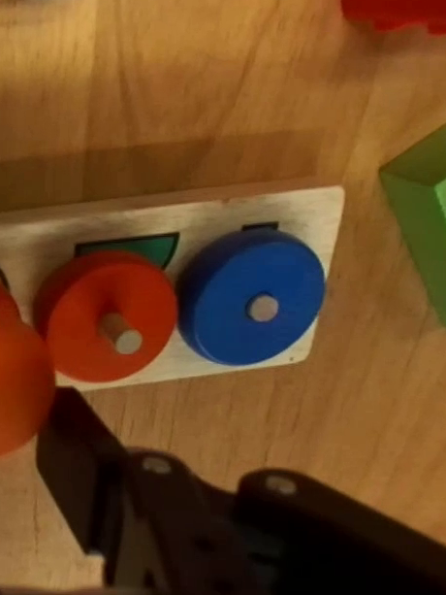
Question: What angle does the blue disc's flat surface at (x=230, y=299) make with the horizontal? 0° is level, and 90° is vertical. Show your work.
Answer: Normal (right, down, forward): (0.48, 0.42, -0.77)
Up: (0.49, 0.40, -0.77)
Result: 2 degrees

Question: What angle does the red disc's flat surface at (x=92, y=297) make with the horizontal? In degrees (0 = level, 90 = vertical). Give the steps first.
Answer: Normal (right, down, forward): (0.46, 0.41, -0.79)
Up: (0.49, 0.40, -0.77)
Result: 2 degrees

